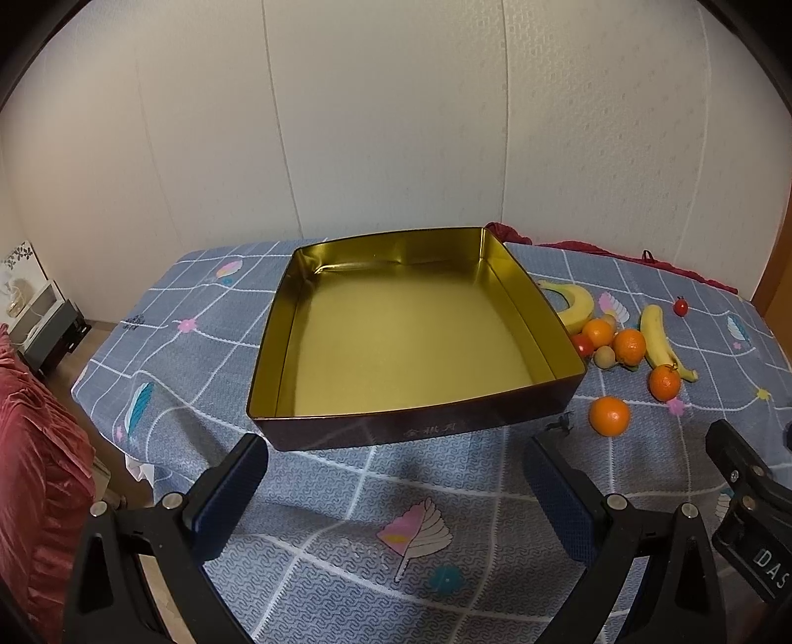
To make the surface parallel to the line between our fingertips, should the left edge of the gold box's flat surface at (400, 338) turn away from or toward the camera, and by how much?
Turn it 5 degrees toward the camera.

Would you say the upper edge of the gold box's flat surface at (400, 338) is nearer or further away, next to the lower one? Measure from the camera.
Further away.

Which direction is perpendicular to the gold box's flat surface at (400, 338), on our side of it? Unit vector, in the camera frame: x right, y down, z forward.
[-0.07, -0.74, -0.67]

